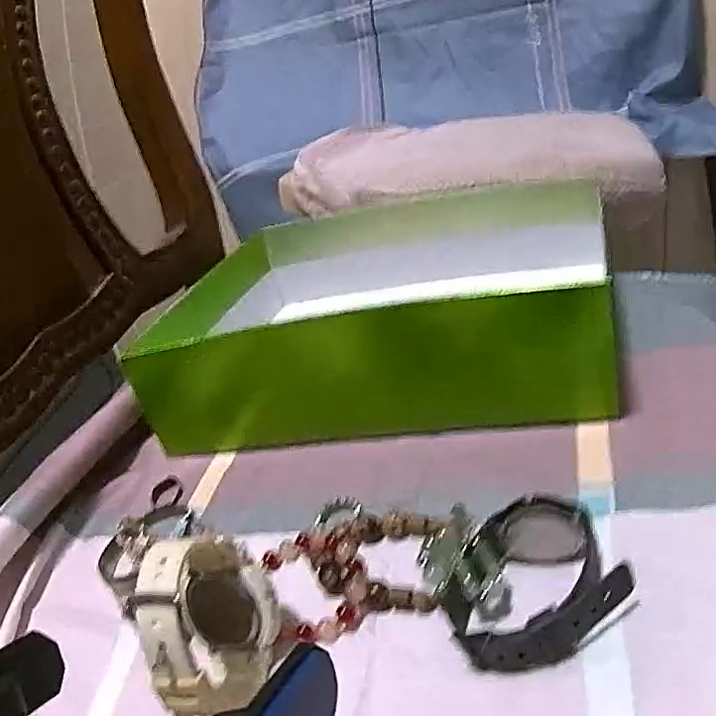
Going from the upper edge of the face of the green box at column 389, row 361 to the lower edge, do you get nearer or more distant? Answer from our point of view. More distant.
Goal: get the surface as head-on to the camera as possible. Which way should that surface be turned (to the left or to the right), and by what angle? Turn it 16° right.
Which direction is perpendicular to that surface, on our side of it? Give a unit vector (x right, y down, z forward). (-0.28, 0.51, -0.82)
